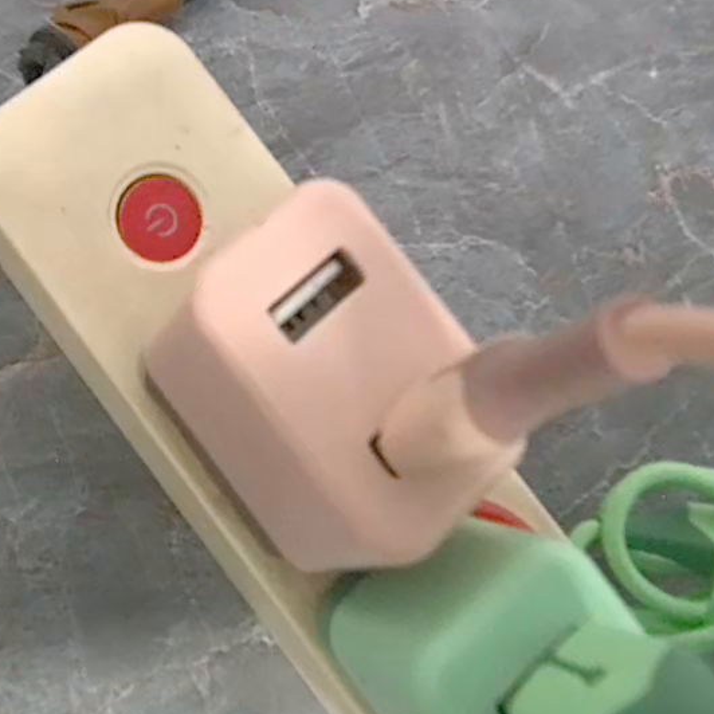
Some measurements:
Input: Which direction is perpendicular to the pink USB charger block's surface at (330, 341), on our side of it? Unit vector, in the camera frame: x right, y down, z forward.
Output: [0.30, -0.07, -0.95]
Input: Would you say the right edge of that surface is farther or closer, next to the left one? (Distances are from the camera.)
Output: farther
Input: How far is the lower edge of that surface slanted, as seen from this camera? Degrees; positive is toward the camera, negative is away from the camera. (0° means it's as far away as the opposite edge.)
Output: 5
